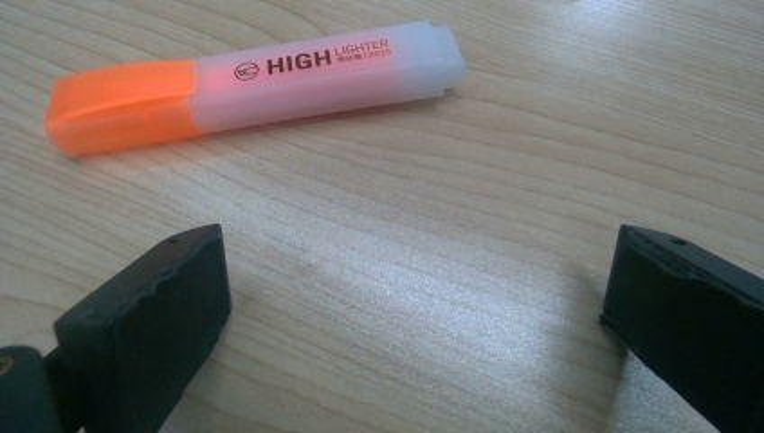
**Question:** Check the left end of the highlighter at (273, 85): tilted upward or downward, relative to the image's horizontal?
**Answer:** down

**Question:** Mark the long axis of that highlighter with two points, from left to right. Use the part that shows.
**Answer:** (44, 123) and (463, 54)

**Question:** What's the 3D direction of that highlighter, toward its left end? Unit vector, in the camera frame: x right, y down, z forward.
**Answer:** [-0.98, 0.19, -0.08]

